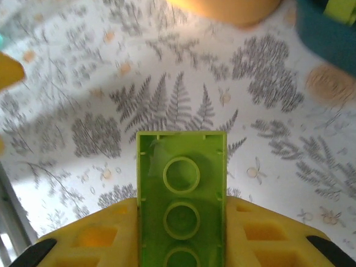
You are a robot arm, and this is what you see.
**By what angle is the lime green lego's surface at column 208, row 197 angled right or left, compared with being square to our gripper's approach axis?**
left by 2 degrees

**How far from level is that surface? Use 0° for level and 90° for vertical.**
22 degrees

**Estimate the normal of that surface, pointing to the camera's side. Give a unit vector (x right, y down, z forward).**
(-0.02, 0.00, -1.00)

